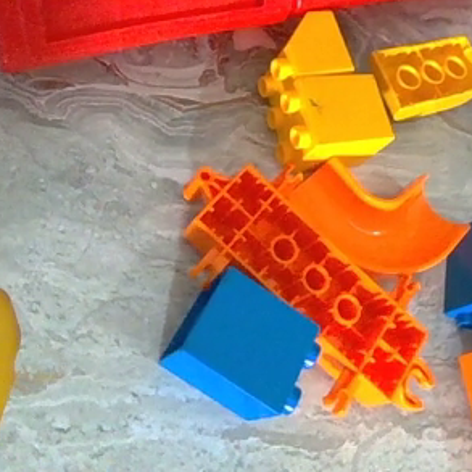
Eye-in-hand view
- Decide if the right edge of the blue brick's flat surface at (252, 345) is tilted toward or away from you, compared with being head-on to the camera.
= away from me
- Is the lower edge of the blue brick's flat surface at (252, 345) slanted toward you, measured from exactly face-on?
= yep
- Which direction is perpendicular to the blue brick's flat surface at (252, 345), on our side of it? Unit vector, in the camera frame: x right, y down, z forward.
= (0.31, -0.29, -0.91)
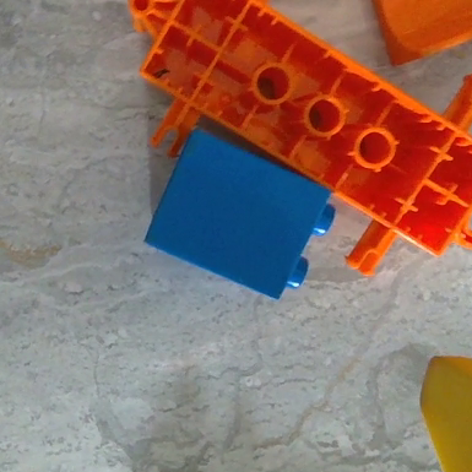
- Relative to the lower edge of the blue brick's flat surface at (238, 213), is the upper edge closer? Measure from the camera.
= yep
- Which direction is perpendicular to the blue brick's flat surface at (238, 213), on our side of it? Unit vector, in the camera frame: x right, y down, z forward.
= (0.10, 0.20, -0.98)
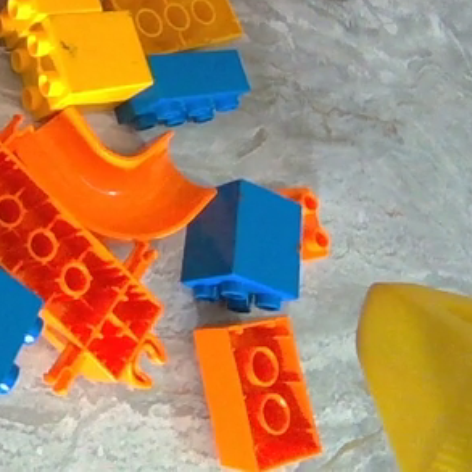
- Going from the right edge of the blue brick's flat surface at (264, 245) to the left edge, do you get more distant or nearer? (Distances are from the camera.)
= nearer
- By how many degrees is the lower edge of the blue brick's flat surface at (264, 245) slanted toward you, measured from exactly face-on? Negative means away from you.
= 14
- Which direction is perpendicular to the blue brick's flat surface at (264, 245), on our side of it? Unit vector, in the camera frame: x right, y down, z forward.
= (0.64, -0.19, -0.74)
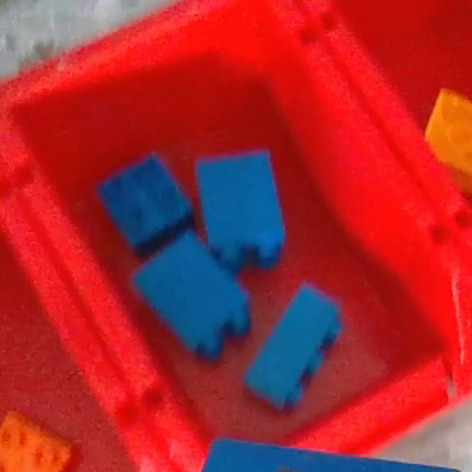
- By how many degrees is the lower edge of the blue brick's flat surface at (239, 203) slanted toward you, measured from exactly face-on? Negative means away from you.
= 24
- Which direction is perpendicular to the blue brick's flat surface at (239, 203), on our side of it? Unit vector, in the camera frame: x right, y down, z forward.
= (-0.03, -0.36, -0.93)
